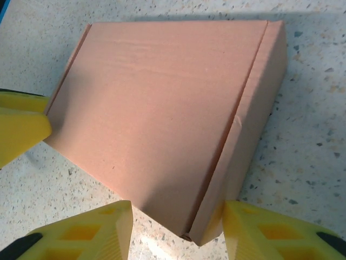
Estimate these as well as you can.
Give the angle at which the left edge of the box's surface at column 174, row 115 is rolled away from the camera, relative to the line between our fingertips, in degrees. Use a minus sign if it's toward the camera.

28

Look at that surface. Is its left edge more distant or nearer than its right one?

more distant

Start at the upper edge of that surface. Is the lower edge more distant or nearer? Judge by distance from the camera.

nearer

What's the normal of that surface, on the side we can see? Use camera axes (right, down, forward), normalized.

(-0.48, -0.29, -0.83)

